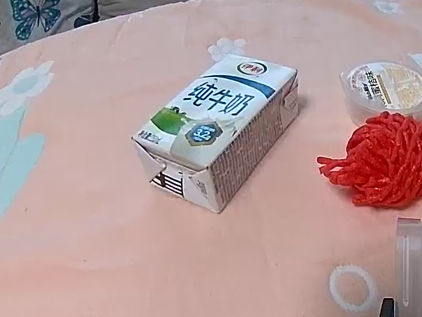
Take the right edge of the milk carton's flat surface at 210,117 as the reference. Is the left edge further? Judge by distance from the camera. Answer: yes
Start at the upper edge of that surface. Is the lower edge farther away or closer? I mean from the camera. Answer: closer
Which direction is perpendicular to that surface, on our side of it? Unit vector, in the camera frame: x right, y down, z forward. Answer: x=-0.17, y=-0.71, z=-0.68
